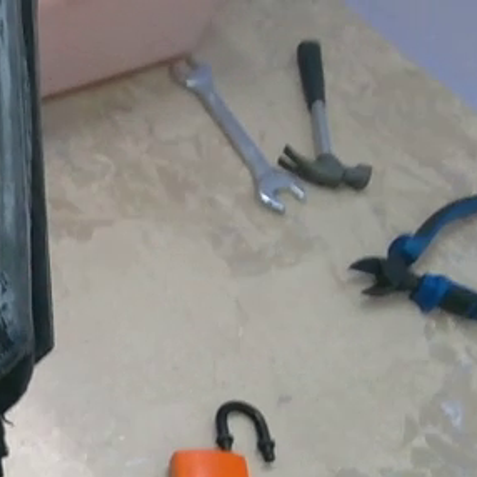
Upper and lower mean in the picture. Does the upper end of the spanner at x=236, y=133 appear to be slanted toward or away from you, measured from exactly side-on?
away from me
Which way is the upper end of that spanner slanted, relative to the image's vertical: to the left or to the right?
to the left
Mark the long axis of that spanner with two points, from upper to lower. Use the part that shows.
x=182, y=57 and x=289, y=208
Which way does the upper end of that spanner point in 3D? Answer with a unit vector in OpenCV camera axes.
(-0.47, -0.73, 0.49)
